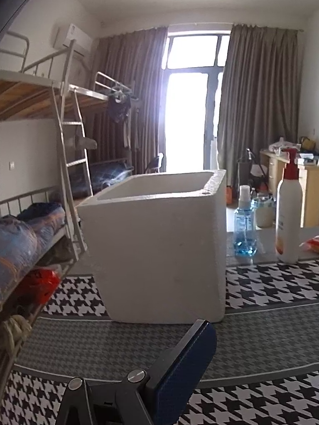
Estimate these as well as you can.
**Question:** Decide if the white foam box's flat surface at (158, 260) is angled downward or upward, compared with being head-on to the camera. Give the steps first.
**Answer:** Normal (right, down, forward): (-0.29, 0.31, -0.91)
Result: down

